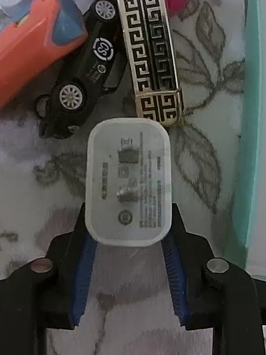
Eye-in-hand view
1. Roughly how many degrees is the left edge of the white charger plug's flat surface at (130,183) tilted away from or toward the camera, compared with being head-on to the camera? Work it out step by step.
Normal (right, down, forward): [-0.05, -0.12, -0.99]
Result: away from the camera by 3°
